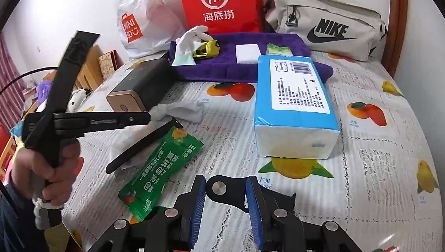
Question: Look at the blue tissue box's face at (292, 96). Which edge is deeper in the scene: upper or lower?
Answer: Upper.

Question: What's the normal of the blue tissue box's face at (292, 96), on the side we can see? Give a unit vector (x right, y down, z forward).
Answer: x=-0.17, y=-0.66, z=-0.73

